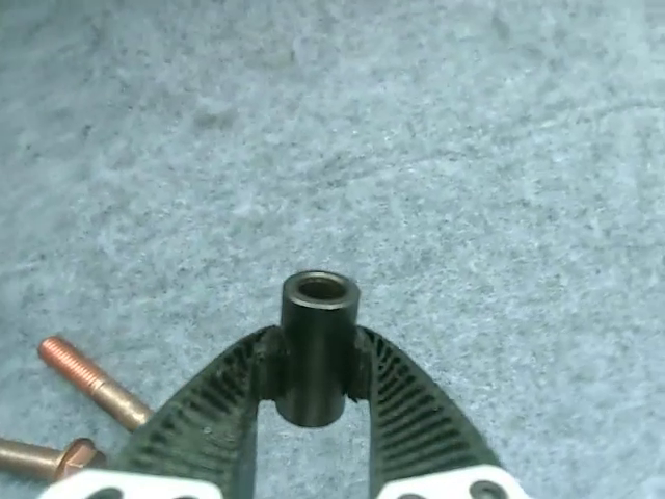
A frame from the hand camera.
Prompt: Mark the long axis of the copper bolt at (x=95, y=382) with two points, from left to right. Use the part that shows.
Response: (x=43, y=340) and (x=144, y=423)

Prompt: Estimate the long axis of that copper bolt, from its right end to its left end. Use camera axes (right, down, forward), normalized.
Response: x=-0.82, y=-0.52, z=0.23

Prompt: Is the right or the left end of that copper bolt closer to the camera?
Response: The right end.

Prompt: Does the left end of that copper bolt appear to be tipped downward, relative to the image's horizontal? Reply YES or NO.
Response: NO

